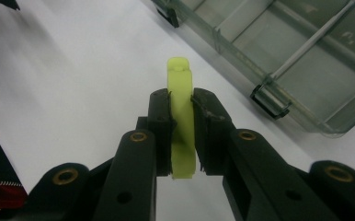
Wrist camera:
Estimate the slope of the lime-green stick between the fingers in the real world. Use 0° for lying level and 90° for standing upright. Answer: 2 degrees
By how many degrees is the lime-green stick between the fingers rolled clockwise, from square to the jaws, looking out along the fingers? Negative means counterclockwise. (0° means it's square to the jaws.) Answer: -2
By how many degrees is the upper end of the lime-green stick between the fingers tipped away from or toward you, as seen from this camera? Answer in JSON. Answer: {"direction": "away", "degrees": 5}
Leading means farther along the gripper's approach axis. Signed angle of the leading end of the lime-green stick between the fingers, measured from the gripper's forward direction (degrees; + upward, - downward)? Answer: 66
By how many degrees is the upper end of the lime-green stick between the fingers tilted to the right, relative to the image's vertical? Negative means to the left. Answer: -3
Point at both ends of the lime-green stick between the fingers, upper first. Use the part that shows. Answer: [180, 57] and [185, 178]
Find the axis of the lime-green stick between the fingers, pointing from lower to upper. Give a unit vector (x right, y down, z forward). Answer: x=-0.04, y=-0.99, z=0.11
